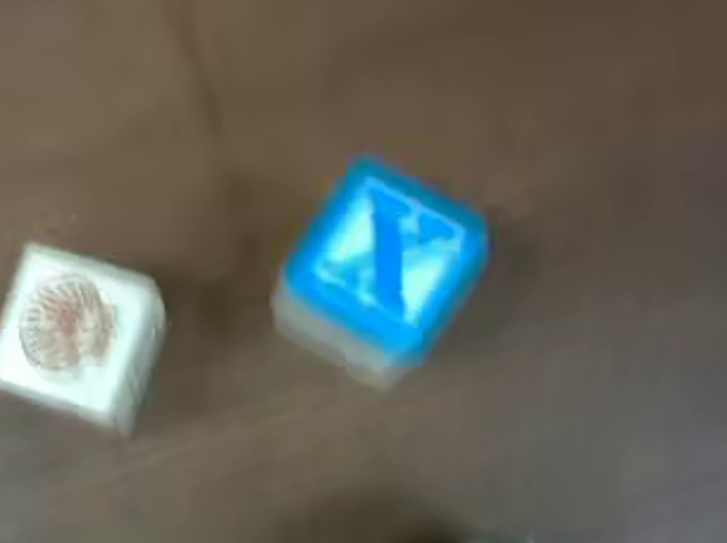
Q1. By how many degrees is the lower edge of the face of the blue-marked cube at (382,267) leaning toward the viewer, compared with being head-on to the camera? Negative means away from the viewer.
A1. 15

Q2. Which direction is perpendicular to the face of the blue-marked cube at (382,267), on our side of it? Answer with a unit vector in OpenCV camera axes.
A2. x=0.15, y=-0.26, z=-0.95

